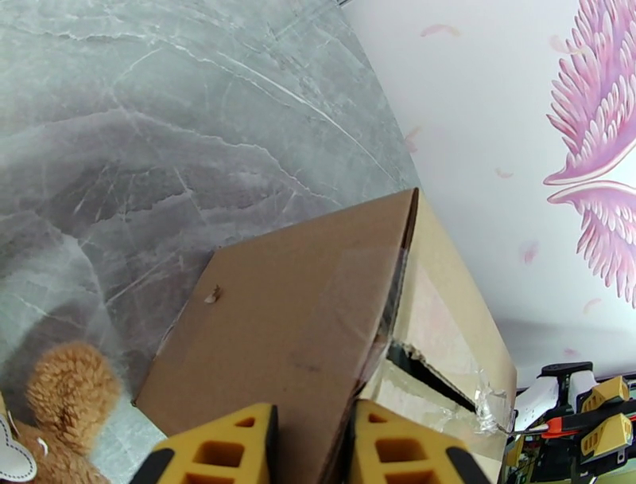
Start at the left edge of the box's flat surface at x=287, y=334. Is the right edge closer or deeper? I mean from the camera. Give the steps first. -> Normal (right, down, forward): (-0.63, -0.63, -0.45)
Result: Closer.
